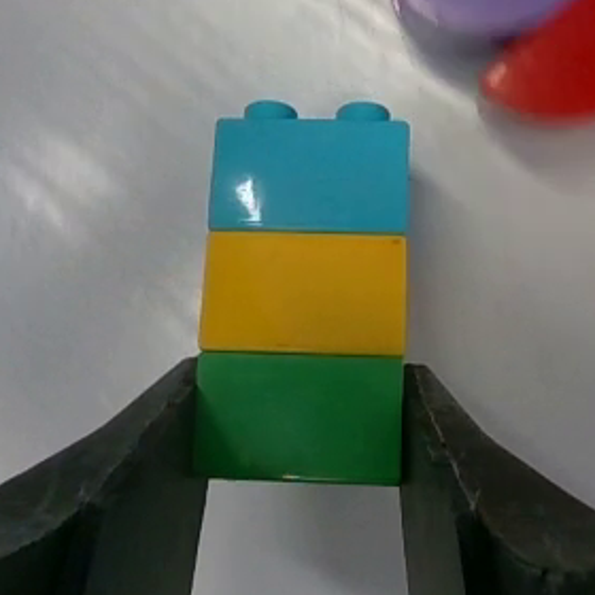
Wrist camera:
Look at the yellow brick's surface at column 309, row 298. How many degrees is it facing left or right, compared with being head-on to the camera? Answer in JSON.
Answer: {"direction": "left", "degrees": 4}
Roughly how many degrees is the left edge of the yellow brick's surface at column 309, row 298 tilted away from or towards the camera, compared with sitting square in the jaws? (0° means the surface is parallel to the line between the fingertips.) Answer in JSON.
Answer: {"direction": "away", "degrees": 2}
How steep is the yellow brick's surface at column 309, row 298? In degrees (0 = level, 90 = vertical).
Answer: 16°
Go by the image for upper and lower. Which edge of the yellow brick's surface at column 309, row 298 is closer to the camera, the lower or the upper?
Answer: Lower
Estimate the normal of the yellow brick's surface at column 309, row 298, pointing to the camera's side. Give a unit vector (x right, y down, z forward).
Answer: (-0.09, -0.15, -0.98)
